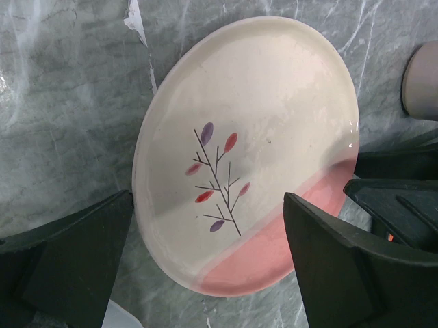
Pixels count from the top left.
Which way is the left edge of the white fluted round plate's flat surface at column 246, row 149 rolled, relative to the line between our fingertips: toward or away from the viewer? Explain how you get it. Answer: Normal (right, down, forward): [0.52, 0.23, -0.82]
Line between the fingertips: [1.00, 0.01, 0.00]
Result: Toward.
